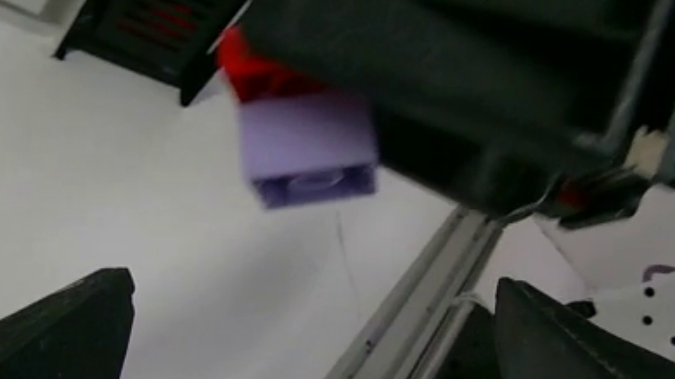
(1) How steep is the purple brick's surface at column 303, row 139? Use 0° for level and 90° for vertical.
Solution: 47 degrees.
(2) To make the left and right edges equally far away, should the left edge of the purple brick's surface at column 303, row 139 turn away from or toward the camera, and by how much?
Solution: Turn it 4 degrees toward the camera.
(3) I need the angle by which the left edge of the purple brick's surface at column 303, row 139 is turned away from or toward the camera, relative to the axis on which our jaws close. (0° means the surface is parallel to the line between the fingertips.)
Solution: 1 degree away.
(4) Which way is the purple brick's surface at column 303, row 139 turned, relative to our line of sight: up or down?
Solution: Up.
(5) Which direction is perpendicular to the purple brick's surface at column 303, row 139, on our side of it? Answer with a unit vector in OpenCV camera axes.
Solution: [-0.02, -0.20, -0.98]
